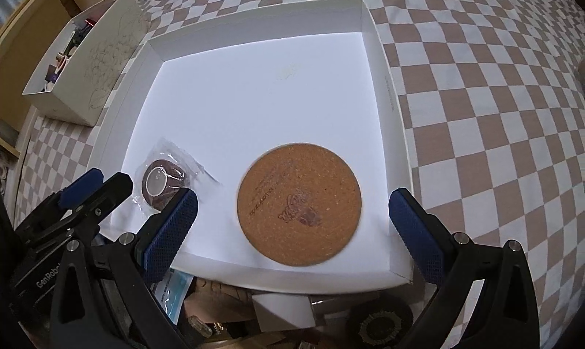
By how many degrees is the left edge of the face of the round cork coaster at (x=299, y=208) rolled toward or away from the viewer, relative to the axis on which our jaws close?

10° away from the viewer

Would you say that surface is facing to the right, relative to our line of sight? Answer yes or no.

no

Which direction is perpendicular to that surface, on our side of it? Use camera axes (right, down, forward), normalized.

x=-0.19, y=-0.24, z=-0.95

